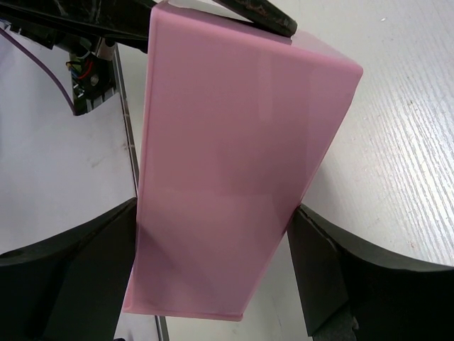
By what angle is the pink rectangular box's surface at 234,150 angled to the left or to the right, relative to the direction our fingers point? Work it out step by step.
Normal (right, down, forward): (0.10, 0.54, -0.83)
Fingers: (0.01, -0.77, 0.64)
Result: to the right by 6 degrees
